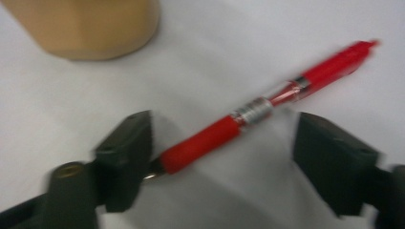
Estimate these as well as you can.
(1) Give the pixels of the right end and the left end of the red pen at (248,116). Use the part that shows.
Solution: (378,43) and (144,175)
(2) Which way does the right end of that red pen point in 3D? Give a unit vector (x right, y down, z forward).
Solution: [0.87, -0.47, 0.17]
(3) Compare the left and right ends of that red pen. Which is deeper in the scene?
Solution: Right.
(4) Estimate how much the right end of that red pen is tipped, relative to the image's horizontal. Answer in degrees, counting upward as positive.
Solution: 29
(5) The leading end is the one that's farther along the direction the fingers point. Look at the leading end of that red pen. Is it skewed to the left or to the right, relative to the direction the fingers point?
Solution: Right.
